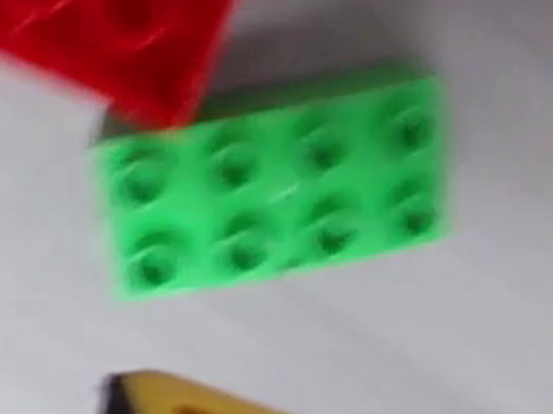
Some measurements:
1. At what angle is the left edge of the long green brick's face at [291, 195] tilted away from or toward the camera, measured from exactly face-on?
toward by 7 degrees
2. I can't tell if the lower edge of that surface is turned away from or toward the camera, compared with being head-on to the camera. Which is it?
away
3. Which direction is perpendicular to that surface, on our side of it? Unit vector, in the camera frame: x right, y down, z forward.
x=0.11, y=0.32, z=-0.94
